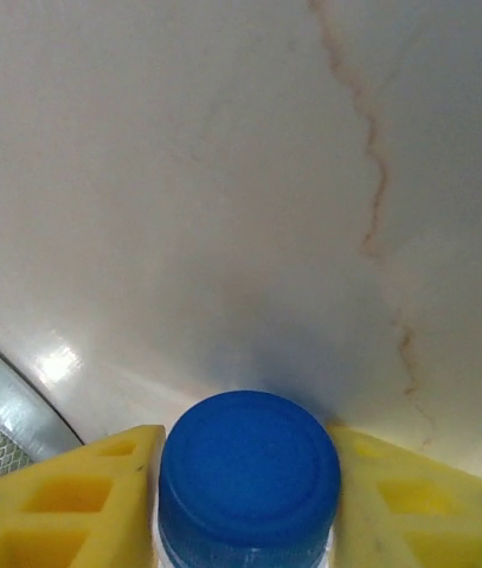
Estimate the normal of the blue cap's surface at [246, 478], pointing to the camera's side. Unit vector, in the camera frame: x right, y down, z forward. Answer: [0.01, -0.68, -0.73]
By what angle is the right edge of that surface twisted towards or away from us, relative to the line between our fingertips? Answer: 1 deg away from us
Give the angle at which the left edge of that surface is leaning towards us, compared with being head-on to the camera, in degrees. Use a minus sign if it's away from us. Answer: 1
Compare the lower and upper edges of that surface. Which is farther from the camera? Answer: the upper edge
